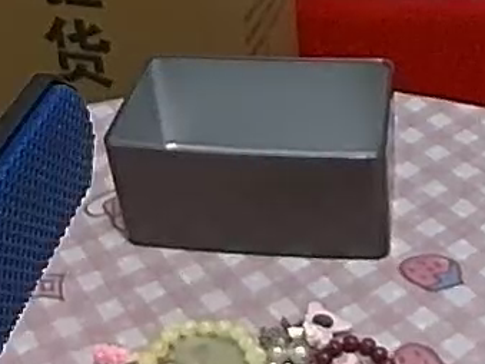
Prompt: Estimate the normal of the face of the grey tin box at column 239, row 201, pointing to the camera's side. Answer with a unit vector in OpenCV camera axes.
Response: x=-0.19, y=0.61, z=-0.77

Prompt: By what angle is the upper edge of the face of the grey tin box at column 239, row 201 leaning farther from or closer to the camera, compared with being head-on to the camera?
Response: Closer to the camera by 40°.

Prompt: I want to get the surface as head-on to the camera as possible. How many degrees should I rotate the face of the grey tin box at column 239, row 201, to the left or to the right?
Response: Turn it to the right by 14°.

